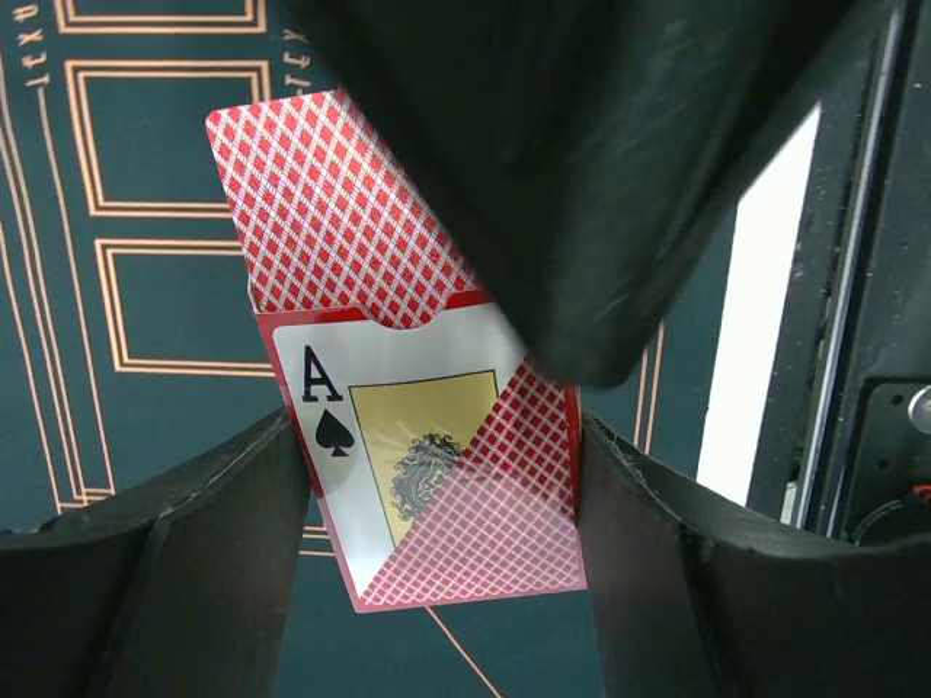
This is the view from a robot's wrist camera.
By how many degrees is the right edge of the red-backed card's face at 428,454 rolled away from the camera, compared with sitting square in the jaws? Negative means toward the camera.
-1

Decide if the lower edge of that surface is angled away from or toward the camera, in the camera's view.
Away

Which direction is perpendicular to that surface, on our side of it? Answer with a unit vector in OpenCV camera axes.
(-0.04, 0.46, -0.89)

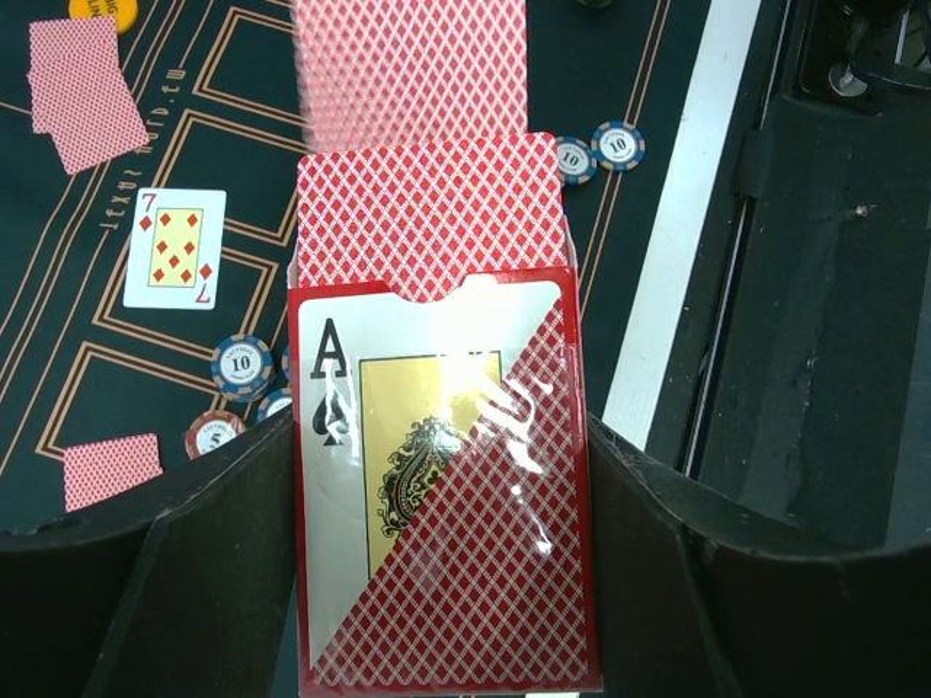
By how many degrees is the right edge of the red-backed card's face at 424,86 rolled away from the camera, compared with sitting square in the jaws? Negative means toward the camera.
-2

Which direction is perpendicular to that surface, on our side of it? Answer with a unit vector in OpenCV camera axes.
(-0.05, 0.12, -0.99)

